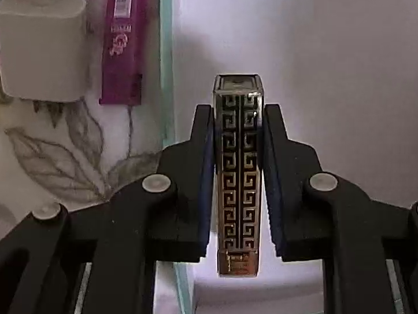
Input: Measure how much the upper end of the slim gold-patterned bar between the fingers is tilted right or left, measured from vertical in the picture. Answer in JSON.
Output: {"direction": "left", "degrees": 1}
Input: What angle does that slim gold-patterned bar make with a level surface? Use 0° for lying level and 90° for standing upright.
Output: 14°
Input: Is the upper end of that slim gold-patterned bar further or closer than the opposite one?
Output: Closer
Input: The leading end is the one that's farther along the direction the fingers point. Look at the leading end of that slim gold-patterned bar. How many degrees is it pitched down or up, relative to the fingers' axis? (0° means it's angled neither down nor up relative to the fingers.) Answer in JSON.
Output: {"direction": "up", "degrees": 71}
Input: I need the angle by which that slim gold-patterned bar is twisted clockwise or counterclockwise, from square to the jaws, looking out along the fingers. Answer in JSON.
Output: {"direction": "counterclockwise", "degrees": 1}
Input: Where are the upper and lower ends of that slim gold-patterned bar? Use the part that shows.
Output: (x=236, y=74) and (x=238, y=277)
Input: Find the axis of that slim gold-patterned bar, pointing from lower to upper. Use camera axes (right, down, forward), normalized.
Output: (-0.02, -0.95, -0.30)
